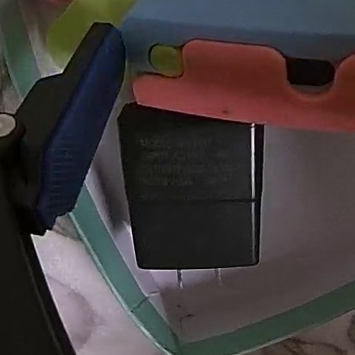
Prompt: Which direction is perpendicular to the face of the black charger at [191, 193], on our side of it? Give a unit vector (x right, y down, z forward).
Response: (-0.13, 0.46, -0.88)

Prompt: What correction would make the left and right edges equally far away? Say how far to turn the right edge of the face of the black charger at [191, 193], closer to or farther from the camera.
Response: turn it farther from the camera by 7 degrees

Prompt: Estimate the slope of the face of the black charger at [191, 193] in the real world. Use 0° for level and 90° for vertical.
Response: 13 degrees

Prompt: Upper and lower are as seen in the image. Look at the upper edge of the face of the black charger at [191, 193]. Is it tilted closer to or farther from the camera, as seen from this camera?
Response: closer

